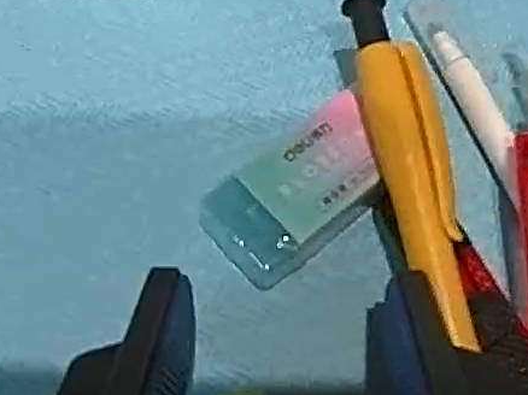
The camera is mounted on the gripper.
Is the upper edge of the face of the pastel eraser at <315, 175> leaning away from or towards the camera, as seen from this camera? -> away
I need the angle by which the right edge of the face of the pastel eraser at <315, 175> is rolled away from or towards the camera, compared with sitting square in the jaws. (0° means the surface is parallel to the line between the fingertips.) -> away by 4 deg
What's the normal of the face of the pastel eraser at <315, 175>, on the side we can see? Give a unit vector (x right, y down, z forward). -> x=0.04, y=-0.42, z=-0.91
